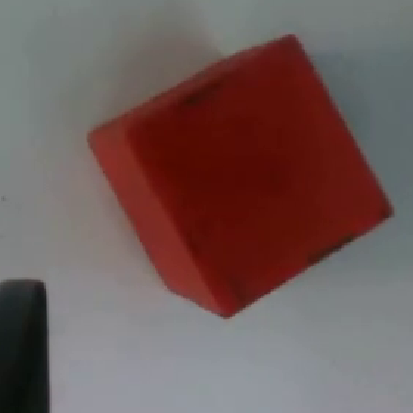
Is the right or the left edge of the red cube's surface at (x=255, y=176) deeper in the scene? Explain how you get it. Normal (right, down, forward): [0.28, -0.01, -0.96]
Result: right
